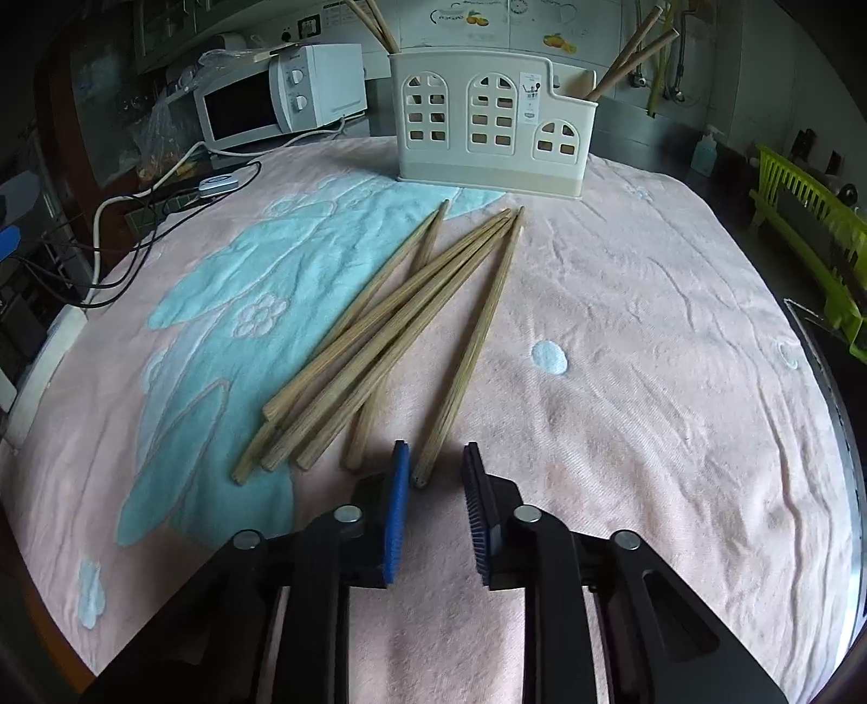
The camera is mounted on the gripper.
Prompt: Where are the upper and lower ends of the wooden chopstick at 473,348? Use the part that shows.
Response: 525,208 and 416,487

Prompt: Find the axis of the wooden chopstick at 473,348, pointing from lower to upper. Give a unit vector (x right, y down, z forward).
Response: x=0.35, y=-0.73, z=0.59

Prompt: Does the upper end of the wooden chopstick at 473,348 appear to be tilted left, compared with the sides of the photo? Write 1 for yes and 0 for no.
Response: 0

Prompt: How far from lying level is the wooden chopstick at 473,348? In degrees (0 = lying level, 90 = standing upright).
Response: 1 degree

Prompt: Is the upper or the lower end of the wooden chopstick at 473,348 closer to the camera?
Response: Lower

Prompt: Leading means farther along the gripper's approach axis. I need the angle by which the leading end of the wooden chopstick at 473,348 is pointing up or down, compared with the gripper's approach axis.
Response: Up by 39 degrees

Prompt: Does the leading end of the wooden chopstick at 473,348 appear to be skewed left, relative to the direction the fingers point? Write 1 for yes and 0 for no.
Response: 0

